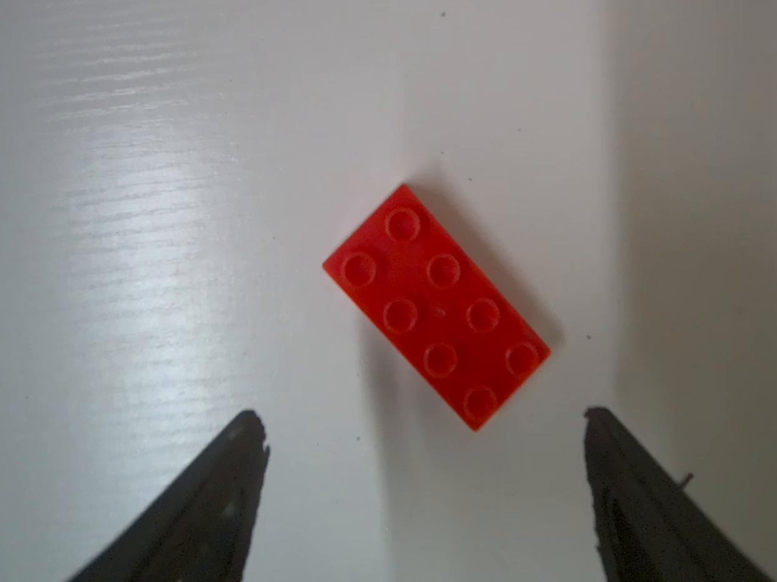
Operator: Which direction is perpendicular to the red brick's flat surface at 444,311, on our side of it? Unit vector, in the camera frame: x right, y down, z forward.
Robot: (0.05, 0.19, -0.98)
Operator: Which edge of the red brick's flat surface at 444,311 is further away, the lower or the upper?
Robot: the lower edge
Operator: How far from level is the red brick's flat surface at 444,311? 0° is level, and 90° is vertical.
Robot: 3 deg
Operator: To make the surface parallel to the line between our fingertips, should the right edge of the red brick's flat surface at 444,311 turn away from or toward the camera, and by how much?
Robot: turn it 7 deg toward the camera
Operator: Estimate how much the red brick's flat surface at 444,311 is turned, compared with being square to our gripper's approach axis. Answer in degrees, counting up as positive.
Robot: 27
